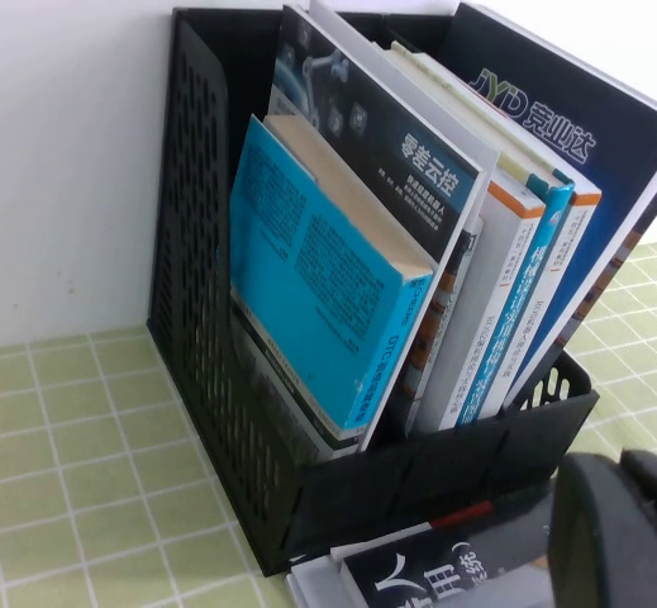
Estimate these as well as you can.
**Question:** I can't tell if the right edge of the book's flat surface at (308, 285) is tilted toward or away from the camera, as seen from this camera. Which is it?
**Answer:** toward the camera

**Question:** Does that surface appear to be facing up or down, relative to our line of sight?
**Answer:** down

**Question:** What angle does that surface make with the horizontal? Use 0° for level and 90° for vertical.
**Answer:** 85 deg

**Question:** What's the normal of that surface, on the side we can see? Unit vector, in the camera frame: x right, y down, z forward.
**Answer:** [-0.83, 0.10, -0.55]

